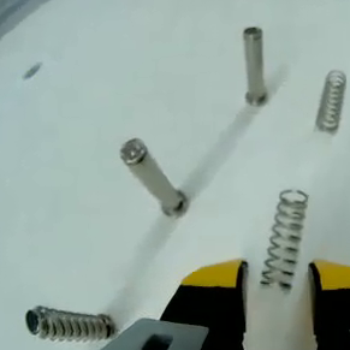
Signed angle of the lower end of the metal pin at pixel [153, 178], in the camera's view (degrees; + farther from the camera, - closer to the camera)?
54
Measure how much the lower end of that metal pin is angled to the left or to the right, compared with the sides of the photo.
38 degrees to the right
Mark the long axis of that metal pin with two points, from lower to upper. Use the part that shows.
[182, 214] and [126, 141]
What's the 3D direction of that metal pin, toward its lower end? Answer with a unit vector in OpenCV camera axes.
(0.32, 0.49, 0.81)
